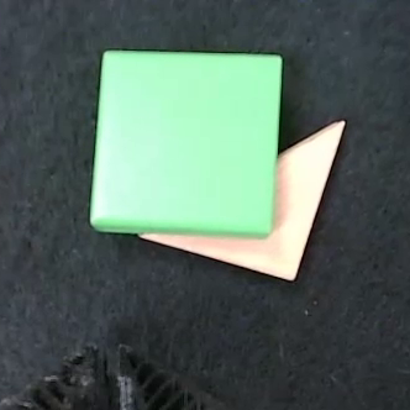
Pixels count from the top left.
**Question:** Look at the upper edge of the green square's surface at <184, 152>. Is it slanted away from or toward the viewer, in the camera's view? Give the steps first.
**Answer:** Normal (right, down, forward): [0.04, -0.17, -0.98]
Result: away from the viewer

